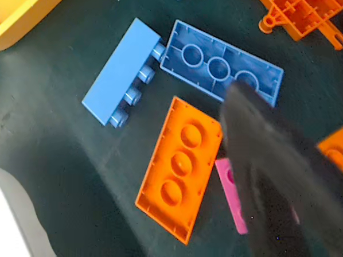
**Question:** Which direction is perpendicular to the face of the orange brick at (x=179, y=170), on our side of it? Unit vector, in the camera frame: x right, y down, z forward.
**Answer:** (-0.06, 0.03, -1.00)

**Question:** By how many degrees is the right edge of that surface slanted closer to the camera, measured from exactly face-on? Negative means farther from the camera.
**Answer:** 3

